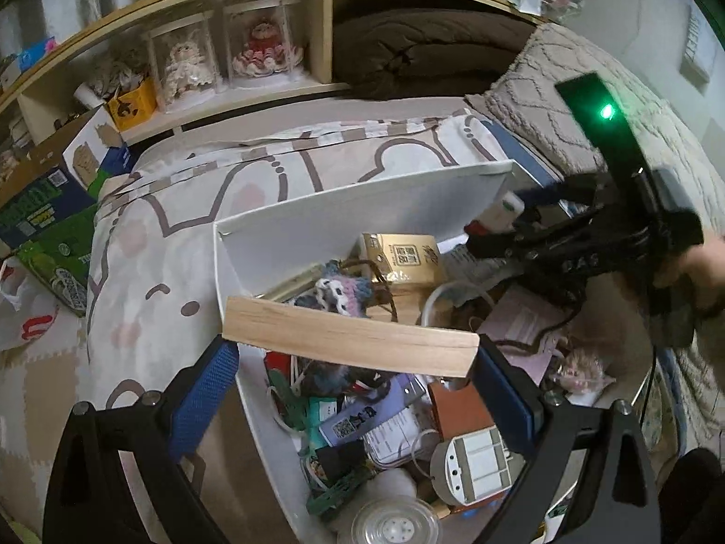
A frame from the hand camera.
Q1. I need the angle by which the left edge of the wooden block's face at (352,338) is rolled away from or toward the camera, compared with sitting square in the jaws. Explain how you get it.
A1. Normal (right, down, forward): [0.04, -0.16, -0.99]
Line between the fingertips: [1.00, 0.00, 0.06]
Result: Away by 1°

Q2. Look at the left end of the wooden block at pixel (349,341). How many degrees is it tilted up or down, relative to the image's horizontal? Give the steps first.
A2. Ends: left (223,314); right (476,358)
Result: Up by 10°

